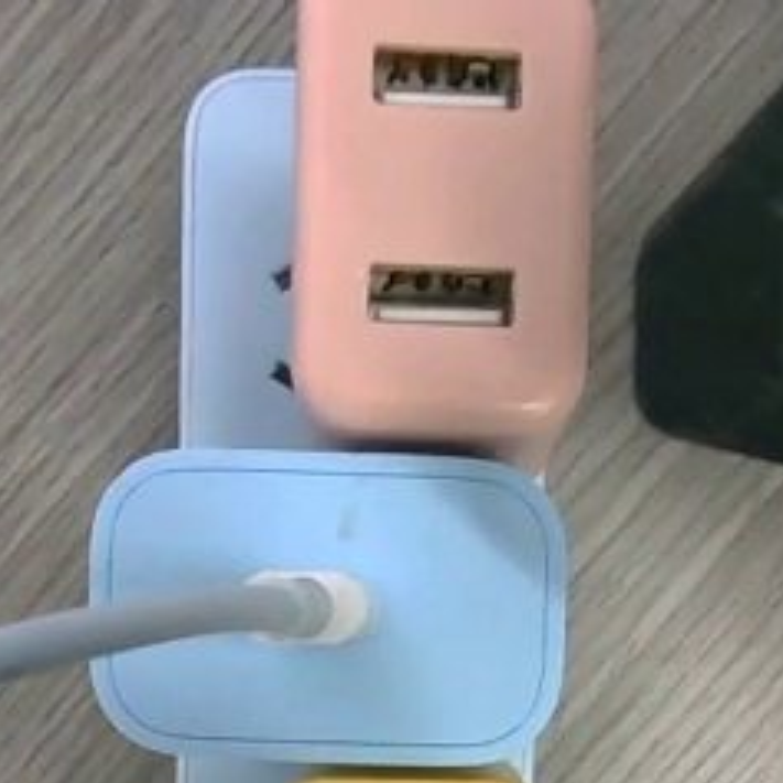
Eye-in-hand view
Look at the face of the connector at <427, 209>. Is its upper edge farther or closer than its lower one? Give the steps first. Normal (right, down, forward): (-0.01, -0.20, -0.98)
Result: farther
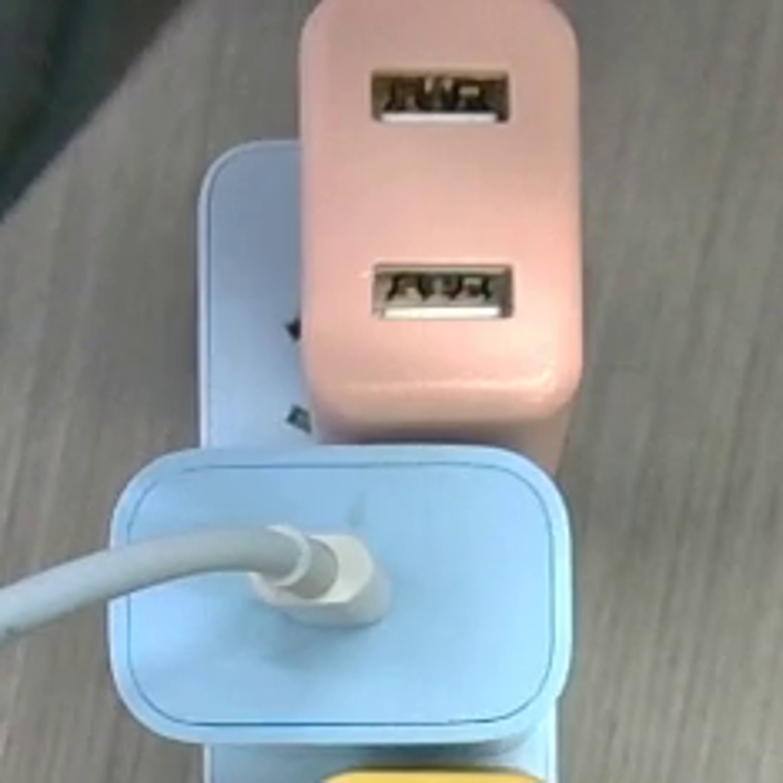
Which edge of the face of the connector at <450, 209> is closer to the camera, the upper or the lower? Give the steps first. Normal (right, down, forward): (-0.06, -0.32, -0.95)
Result: the lower edge
